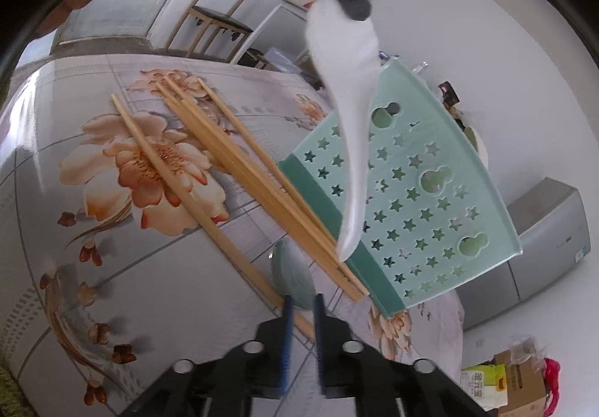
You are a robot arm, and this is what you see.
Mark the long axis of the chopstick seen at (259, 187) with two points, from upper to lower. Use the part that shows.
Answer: (159, 81) and (362, 298)
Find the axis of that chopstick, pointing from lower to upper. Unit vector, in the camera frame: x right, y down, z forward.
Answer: (-0.68, -0.74, -0.02)
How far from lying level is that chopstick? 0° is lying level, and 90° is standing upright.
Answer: 0°
